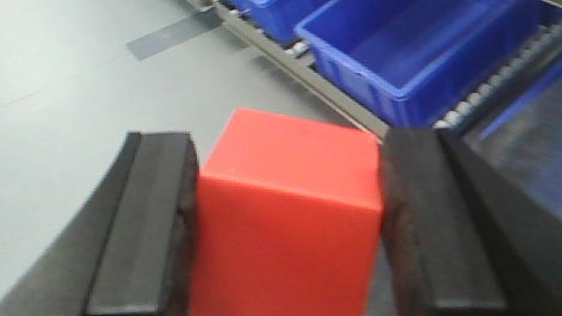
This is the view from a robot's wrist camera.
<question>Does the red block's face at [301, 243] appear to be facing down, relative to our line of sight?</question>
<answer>Yes</answer>
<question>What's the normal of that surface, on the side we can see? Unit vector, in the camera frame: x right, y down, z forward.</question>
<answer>[-0.07, 0.54, -0.84]</answer>
